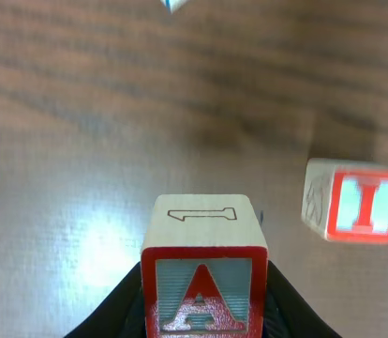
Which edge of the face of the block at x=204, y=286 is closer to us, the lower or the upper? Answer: Upper.
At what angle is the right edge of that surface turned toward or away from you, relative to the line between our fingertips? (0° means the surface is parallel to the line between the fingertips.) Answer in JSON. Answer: {"direction": "away", "degrees": 2}
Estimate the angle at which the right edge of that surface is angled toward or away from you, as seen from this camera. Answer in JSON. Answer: {"direction": "away", "degrees": 2}
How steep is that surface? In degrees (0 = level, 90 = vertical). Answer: 3 degrees.
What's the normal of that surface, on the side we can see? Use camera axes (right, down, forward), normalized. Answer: (0.00, 0.18, -0.98)
